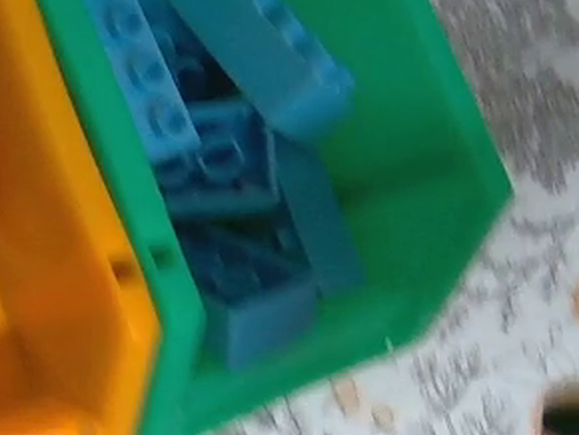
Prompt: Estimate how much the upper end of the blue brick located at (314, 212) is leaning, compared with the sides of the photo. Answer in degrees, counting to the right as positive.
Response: -21

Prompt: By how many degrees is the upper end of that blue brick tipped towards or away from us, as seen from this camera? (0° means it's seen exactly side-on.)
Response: 1 degree away.

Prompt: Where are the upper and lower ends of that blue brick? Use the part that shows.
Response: (284, 133) and (344, 292)

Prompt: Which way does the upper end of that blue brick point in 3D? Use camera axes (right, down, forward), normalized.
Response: [-0.34, -0.94, 0.01]

